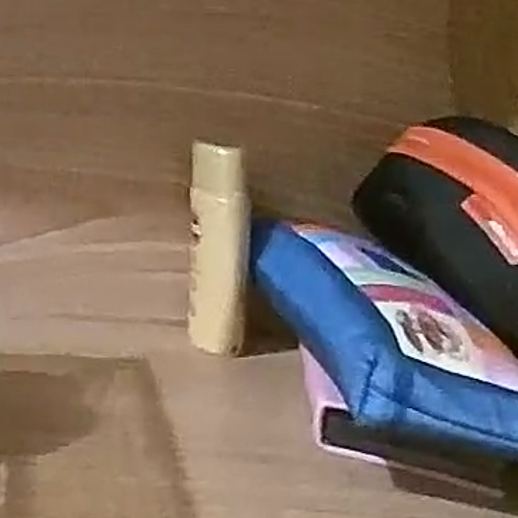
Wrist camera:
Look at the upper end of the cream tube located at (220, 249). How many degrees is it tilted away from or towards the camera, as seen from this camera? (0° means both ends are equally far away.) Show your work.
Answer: Ends: upper (221, 144); lower (215, 355)
Axis, lower to upper (right, down, forward): [0.11, -0.97, -0.23]
Result: towards the camera by 13 degrees
